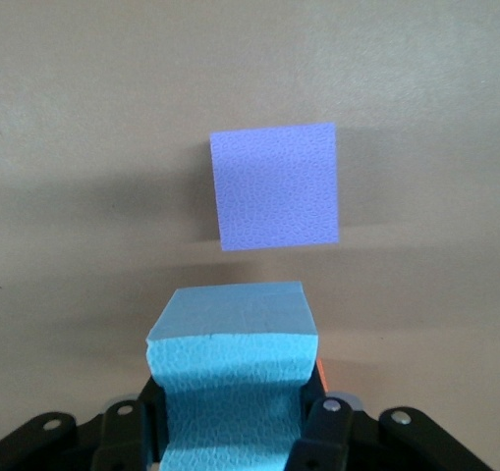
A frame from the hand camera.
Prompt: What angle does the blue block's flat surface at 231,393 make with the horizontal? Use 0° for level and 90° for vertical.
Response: 8 deg.

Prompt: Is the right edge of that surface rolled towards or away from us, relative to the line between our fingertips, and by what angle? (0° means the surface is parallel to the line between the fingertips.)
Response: 3 deg away from us.

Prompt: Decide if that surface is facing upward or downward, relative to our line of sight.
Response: Downward.

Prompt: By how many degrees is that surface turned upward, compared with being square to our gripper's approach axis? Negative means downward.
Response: -2

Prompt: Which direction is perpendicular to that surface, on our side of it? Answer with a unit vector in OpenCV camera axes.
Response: (0.02, 0.15, -0.99)

